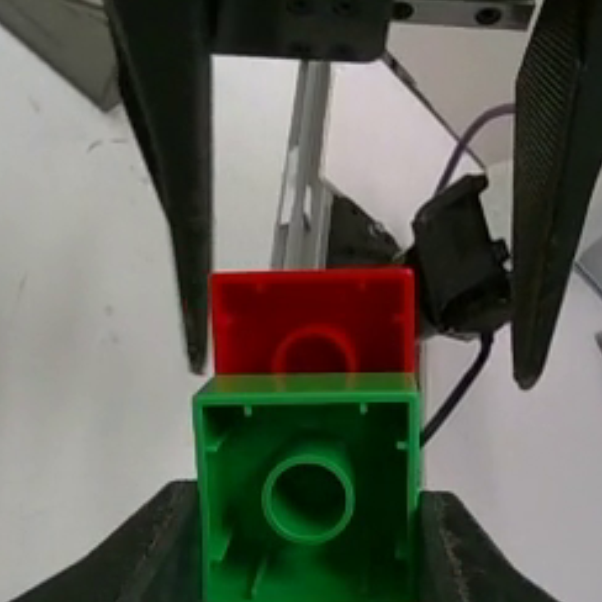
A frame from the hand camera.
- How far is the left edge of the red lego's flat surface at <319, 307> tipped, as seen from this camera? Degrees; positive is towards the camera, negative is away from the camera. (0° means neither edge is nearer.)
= -2
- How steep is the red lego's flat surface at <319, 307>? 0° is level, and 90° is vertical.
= 59°
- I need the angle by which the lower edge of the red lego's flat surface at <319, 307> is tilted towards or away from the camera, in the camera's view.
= away from the camera by 1°
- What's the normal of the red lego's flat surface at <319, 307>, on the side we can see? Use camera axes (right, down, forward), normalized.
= (-0.05, 0.01, -1.00)
